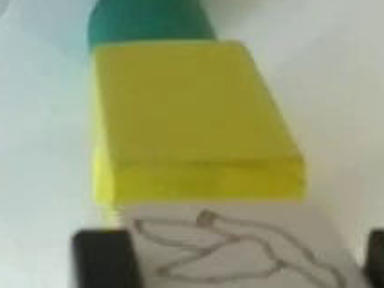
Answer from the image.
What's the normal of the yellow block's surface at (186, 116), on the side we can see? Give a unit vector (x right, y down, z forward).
(0.01, -0.91, -0.42)
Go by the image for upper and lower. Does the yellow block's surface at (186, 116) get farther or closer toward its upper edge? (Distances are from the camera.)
Farther.
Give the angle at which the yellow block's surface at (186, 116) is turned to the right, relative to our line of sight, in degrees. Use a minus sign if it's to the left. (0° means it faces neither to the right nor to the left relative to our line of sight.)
1
